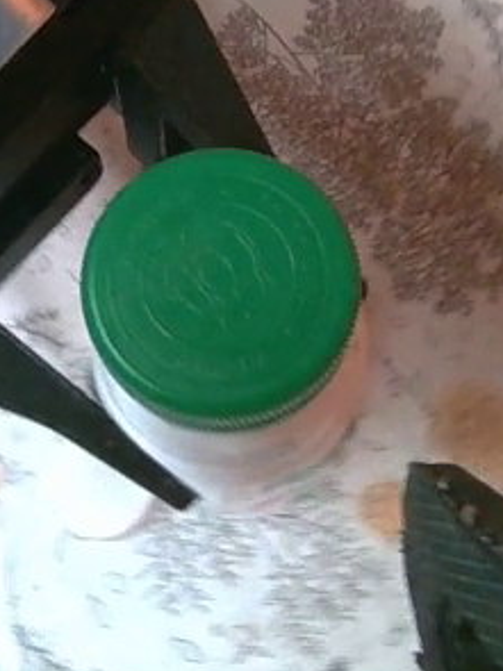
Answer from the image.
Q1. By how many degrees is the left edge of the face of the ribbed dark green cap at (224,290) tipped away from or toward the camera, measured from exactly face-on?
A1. 1 degree toward.

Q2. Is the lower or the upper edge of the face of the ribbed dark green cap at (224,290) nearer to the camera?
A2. Lower.

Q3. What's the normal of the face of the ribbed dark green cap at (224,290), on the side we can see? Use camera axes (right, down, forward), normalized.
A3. (0.04, -0.17, -0.98)

